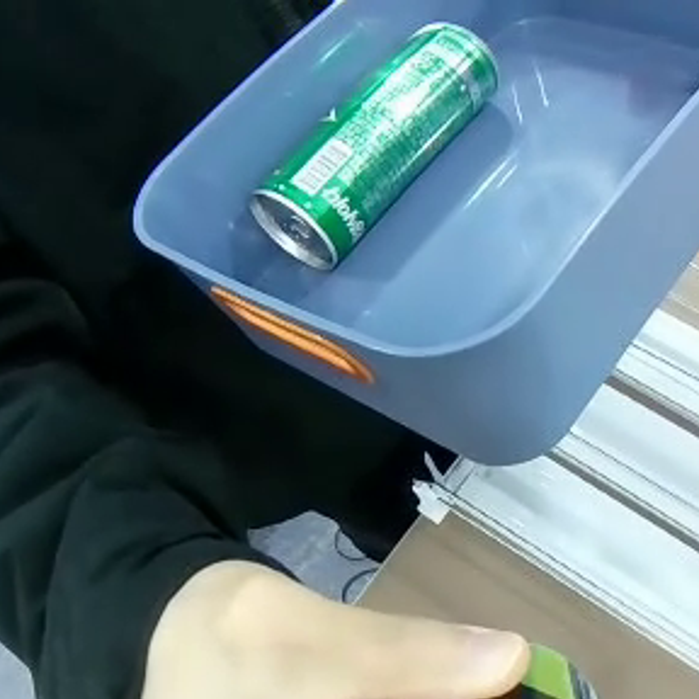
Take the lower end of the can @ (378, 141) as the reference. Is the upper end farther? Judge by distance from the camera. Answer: yes
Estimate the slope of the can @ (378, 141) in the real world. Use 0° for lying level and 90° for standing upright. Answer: 2°
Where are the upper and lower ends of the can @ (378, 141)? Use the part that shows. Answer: (482, 41) and (279, 246)
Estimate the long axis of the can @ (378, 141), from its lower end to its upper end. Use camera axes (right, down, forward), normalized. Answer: [0.61, -0.75, 0.26]
